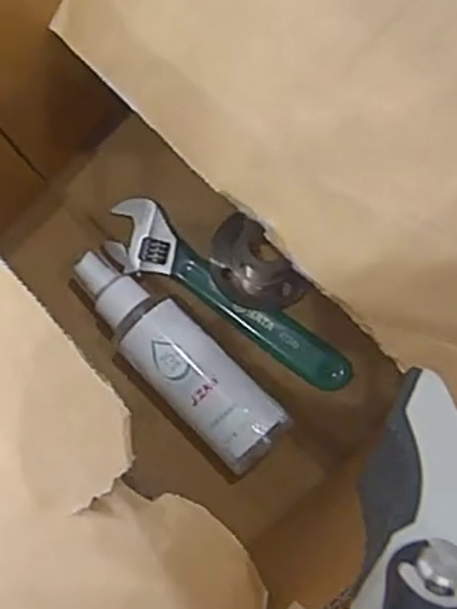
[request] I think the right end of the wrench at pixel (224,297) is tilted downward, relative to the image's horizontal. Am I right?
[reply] Yes
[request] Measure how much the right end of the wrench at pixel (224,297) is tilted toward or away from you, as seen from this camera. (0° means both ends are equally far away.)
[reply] Toward by 6°
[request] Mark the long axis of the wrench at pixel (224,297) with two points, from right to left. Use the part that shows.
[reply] (345,386) and (108,214)
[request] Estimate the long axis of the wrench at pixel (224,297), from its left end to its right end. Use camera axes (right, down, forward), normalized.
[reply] [0.80, 0.60, -0.09]
